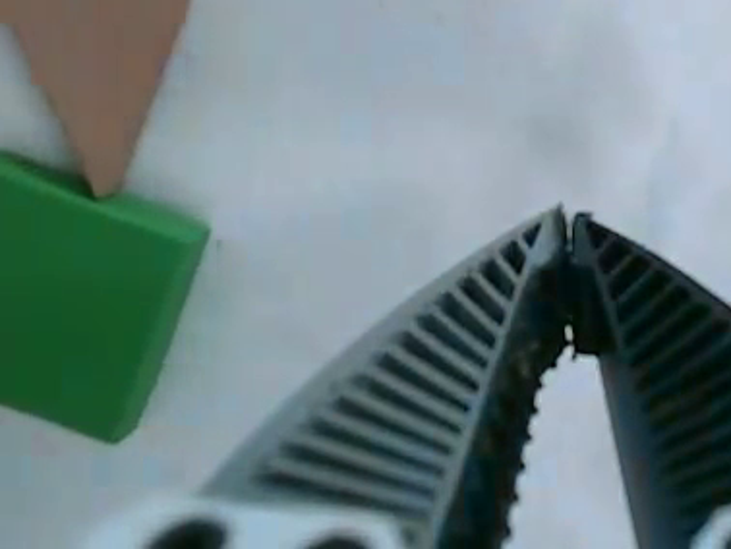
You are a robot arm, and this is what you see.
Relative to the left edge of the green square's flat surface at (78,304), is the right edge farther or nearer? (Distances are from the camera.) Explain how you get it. Normal (right, down, forward): [-0.18, 0.29, -0.94]
Result: Nearer
